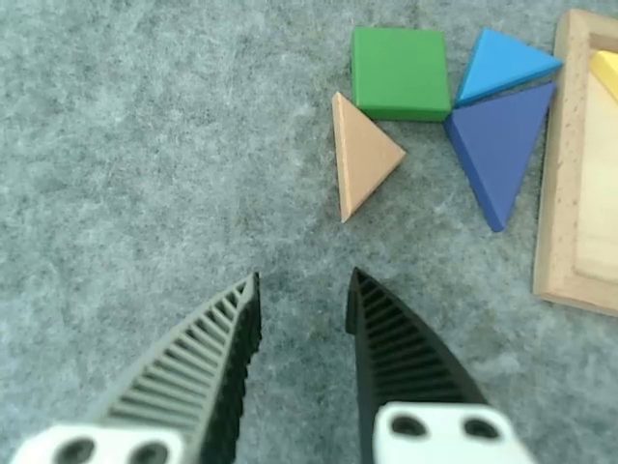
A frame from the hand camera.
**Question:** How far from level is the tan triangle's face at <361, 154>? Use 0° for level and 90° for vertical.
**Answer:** 2 degrees.

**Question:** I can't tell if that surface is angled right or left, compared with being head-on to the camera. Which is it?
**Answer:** Right.

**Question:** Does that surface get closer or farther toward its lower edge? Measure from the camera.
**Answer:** Closer.

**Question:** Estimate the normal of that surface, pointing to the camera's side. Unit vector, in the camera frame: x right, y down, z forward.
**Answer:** x=0.15, y=-0.23, z=-0.96

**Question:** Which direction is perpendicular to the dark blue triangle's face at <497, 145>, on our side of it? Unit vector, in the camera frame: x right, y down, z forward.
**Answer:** x=0.09, y=-0.24, z=-0.97

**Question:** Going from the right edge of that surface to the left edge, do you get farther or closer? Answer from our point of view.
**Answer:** Closer.

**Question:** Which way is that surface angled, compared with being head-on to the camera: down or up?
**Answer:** Up.

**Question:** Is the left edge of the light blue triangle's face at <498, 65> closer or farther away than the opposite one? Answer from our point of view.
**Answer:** Closer.

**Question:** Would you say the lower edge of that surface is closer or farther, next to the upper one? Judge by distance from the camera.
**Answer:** Closer.

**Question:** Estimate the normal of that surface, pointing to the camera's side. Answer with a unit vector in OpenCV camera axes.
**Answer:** x=0.09, y=-0.21, z=-0.97

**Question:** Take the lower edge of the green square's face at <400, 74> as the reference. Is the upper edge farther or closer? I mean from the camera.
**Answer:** Farther.

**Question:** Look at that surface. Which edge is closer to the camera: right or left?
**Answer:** Left.

